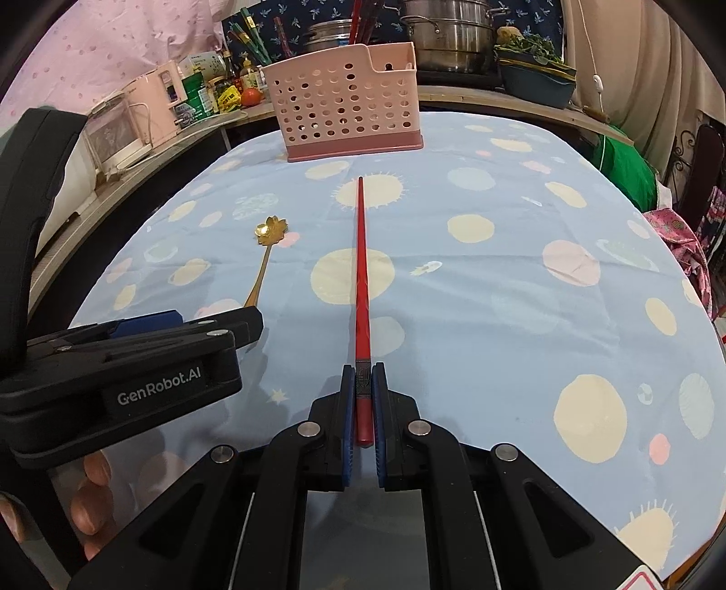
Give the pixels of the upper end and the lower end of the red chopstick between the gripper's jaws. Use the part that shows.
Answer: (360,177) and (365,446)
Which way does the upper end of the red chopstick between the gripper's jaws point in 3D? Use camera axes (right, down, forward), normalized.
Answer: (-0.01, -0.71, 0.70)
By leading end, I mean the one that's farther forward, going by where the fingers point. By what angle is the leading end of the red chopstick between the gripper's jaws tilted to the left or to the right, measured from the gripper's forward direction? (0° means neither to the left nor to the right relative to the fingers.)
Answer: Left by 1°
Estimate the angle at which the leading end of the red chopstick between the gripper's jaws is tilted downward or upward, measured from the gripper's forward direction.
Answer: Up by 33°
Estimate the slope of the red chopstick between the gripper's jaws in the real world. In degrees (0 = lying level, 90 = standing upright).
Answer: 3°
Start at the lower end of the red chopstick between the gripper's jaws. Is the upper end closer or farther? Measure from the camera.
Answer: Farther
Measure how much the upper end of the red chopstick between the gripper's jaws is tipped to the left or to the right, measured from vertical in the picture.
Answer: Left by 1°
